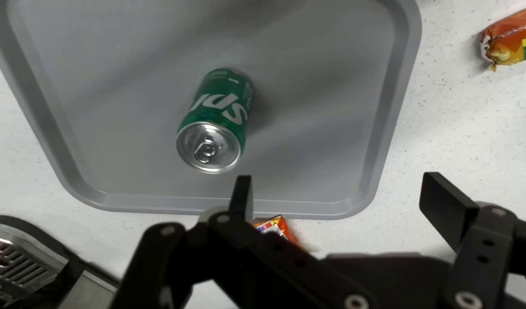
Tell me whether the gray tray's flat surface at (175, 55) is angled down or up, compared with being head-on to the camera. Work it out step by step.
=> Normal (right, down, forward): x=-0.06, y=0.61, z=-0.79
Result: Down.
